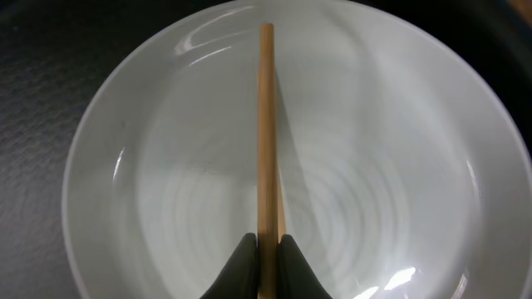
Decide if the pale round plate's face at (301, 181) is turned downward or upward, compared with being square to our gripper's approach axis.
Up.
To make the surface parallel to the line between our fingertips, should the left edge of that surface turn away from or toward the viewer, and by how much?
Turn it 7 degrees toward the viewer.
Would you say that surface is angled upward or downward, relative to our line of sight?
Down.
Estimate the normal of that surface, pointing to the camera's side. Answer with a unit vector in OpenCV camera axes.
[-0.12, 0.20, -0.97]
